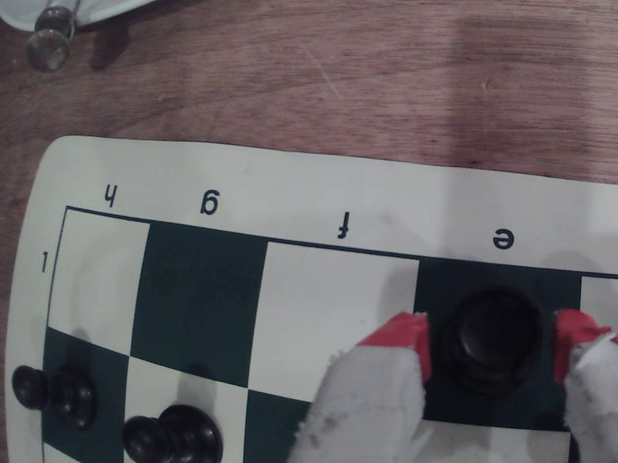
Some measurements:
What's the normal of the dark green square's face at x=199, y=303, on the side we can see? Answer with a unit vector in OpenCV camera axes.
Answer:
[-0.25, -0.28, -0.93]
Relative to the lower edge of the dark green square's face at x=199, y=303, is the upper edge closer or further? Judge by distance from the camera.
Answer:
further
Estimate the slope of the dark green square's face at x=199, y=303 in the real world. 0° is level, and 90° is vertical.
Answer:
1°
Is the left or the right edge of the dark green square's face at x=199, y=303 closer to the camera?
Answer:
right
